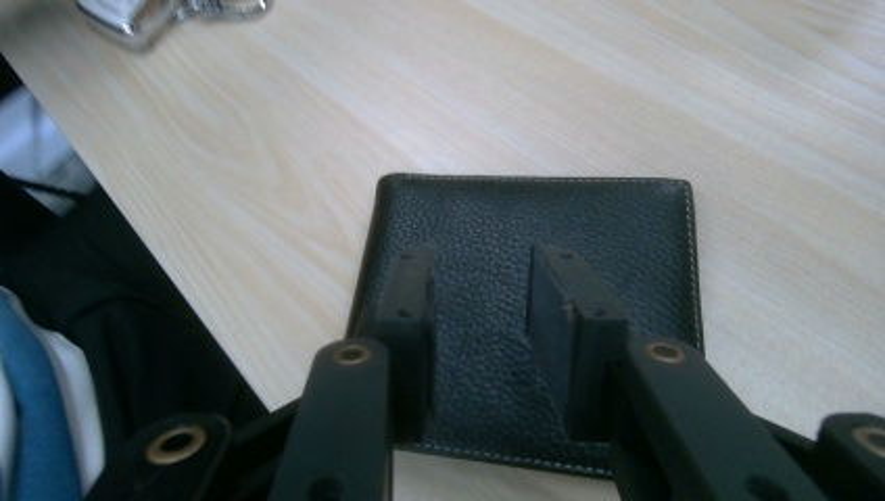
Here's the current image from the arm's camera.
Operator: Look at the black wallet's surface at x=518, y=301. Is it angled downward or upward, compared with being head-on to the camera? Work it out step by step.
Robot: Normal (right, down, forward): x=-0.17, y=-0.40, z=-0.90
Result: Upward.
